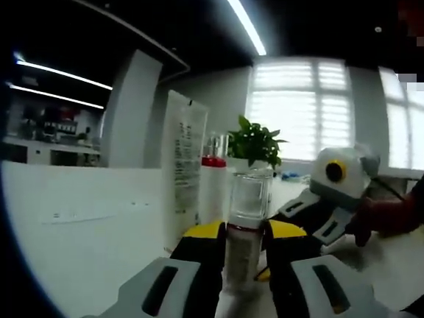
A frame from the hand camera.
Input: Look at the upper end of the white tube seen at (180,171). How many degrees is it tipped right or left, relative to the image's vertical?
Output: right by 3 degrees
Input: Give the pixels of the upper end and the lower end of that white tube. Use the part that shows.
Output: (190,92) and (181,251)
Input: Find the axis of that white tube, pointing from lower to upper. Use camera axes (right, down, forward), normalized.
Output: [0.07, -1.00, 0.04]
